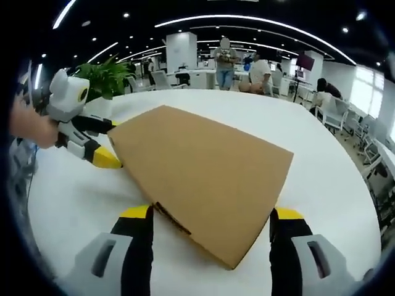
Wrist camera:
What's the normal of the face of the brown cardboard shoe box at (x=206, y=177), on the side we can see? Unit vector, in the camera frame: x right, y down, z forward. x=-0.09, y=-0.78, z=-0.62
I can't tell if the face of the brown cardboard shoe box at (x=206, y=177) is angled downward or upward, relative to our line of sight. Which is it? upward
